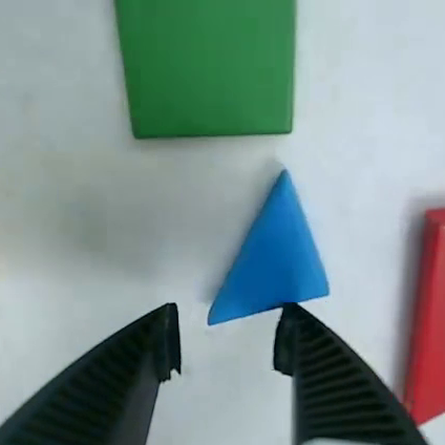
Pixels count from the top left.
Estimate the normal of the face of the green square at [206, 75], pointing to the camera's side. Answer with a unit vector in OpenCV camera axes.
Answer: (-0.11, 0.40, -0.91)
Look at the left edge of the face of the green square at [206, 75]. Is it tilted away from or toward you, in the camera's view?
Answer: Away.
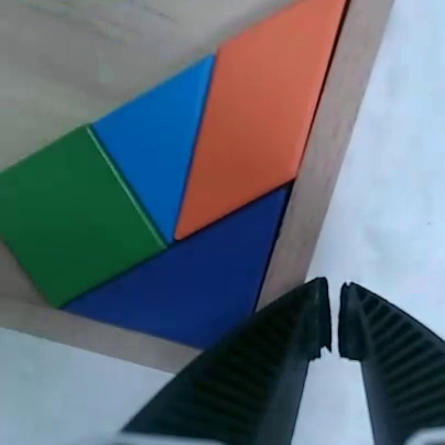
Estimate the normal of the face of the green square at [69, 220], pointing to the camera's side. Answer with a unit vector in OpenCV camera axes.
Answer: (-0.30, 0.21, -0.93)
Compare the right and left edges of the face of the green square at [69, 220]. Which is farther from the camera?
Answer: Left.
